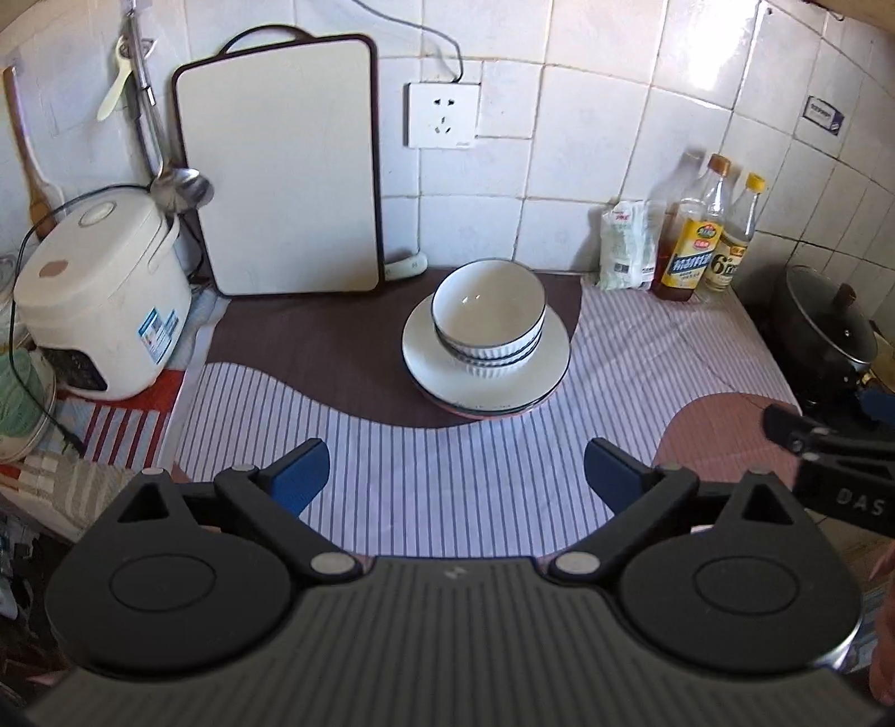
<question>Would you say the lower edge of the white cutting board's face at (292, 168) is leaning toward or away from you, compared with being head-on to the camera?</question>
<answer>away</answer>
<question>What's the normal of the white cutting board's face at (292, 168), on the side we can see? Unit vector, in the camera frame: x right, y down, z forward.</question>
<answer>x=0.04, y=0.67, z=-0.74</answer>
